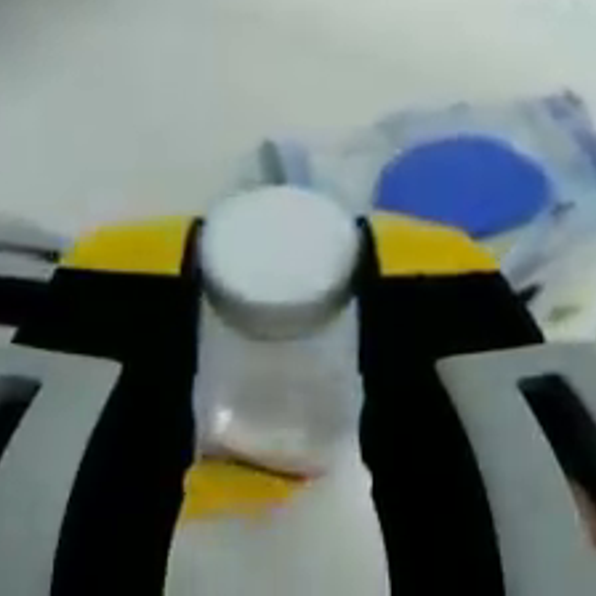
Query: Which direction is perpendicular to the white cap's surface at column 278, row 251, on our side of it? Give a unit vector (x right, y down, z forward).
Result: x=0.08, y=-0.41, z=-0.91
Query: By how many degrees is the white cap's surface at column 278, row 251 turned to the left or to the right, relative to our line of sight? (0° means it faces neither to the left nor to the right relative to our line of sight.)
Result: right by 3 degrees
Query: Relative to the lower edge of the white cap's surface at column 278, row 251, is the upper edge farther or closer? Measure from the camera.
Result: farther
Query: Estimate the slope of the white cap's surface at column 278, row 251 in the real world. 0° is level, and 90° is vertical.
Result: 4 degrees
